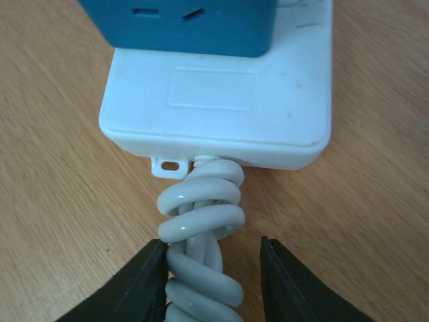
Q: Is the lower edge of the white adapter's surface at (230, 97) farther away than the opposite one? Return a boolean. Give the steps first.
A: Normal (right, down, forward): x=-0.11, y=-0.19, z=-0.98
Result: False
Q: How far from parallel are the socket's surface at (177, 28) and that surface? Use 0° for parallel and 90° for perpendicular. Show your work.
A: Normal (right, down, forward): x=-0.13, y=0.97, z=-0.22
Other normal: x=-0.11, y=-0.19, z=-0.98
Result: 87°.
